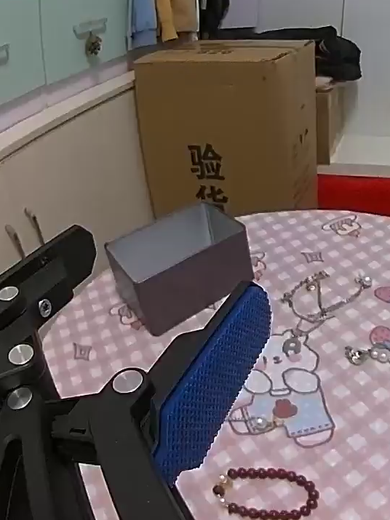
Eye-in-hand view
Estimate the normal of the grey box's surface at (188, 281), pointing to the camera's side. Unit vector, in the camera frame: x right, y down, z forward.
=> [0.51, 0.38, -0.77]
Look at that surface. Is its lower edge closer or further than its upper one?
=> Further.
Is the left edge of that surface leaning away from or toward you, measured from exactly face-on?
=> Toward me.
